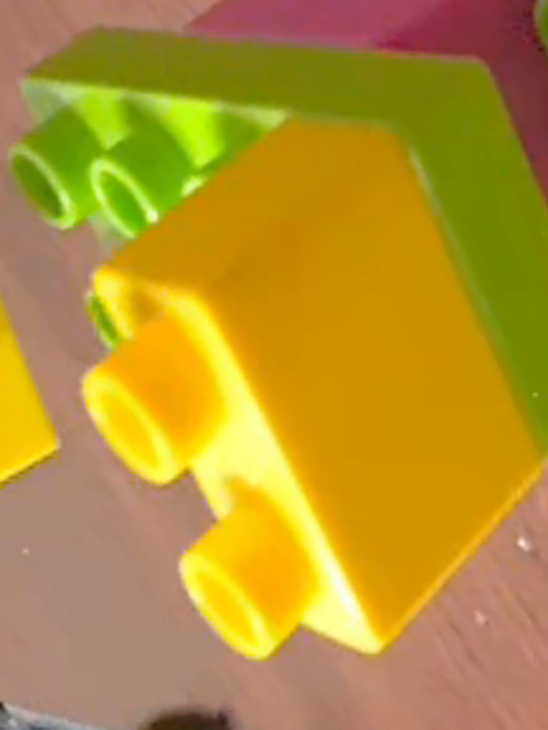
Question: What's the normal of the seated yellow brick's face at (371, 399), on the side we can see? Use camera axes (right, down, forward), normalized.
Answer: (0.54, 0.11, -0.83)

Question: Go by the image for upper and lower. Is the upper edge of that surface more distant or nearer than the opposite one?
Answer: Nearer.

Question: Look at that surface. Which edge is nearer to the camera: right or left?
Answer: Left.

